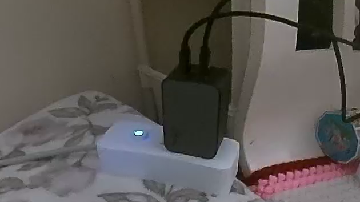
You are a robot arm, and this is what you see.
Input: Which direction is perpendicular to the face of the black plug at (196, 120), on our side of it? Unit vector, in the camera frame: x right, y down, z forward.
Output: (-0.27, 0.45, -0.85)
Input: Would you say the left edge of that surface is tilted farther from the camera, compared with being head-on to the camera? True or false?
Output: true
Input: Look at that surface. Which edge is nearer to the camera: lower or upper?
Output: upper
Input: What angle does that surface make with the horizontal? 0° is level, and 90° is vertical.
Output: 87 degrees
